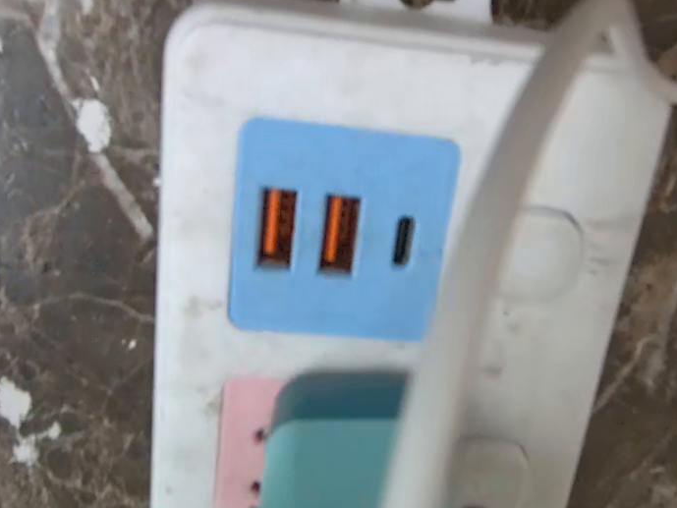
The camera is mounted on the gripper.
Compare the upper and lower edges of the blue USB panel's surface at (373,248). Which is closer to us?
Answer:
the upper edge
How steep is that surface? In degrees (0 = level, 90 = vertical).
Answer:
0°
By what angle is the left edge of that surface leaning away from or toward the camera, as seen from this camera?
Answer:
5° toward the camera
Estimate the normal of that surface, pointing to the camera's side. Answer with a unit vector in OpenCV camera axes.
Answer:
[0.03, 0.44, -0.90]
